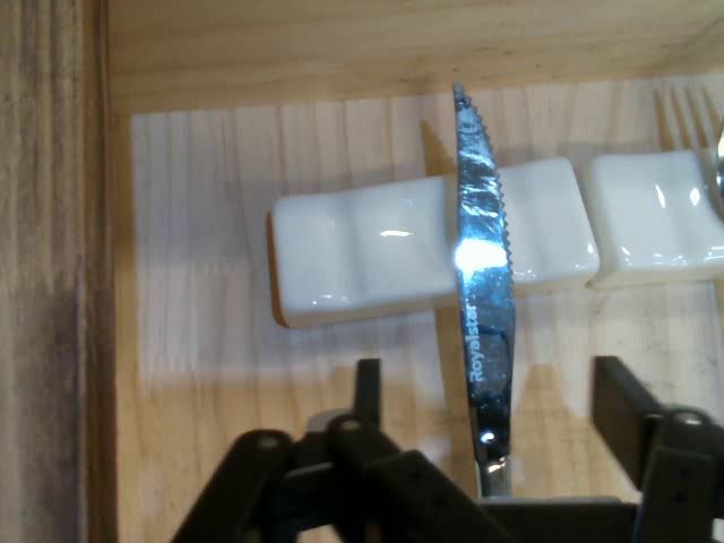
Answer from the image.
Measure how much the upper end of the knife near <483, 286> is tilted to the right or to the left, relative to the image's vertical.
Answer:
3 degrees left
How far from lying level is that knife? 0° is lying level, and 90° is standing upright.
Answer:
3 degrees
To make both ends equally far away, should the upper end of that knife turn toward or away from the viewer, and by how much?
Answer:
turn it 8 degrees toward the viewer
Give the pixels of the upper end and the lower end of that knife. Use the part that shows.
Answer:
<472, 82> and <497, 496>
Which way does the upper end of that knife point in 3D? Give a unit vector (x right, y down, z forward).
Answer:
[-0.03, -0.99, 0.15]
